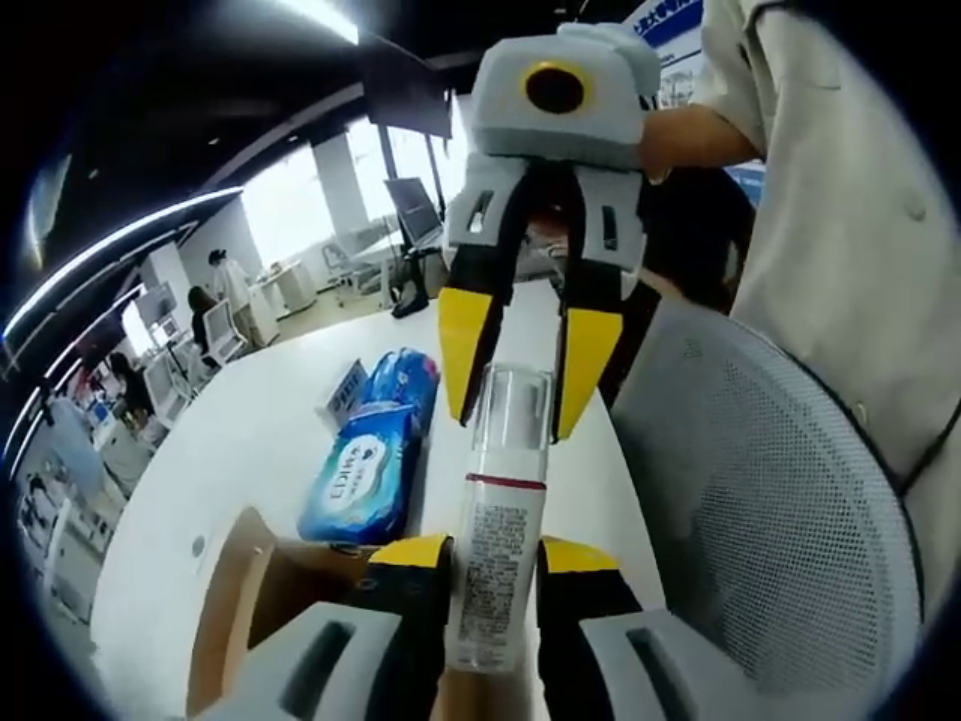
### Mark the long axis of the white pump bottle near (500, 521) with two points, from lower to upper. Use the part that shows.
(476, 673) and (519, 364)

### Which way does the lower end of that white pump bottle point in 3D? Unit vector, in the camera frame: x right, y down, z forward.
x=-0.15, y=0.89, z=-0.42

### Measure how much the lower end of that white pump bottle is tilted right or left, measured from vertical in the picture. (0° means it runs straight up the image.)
8 degrees left.

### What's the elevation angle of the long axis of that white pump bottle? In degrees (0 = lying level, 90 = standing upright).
29 degrees.

